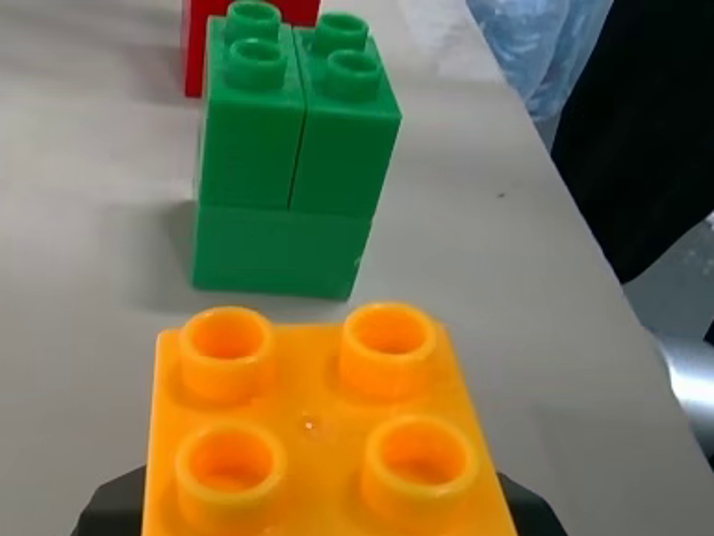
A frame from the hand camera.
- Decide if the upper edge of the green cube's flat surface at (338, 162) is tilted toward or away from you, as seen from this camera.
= Toward me.
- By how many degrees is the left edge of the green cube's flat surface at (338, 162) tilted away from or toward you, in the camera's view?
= 8 degrees toward me.
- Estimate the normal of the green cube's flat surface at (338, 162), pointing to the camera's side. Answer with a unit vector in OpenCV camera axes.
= (0.14, 0.58, -0.80)
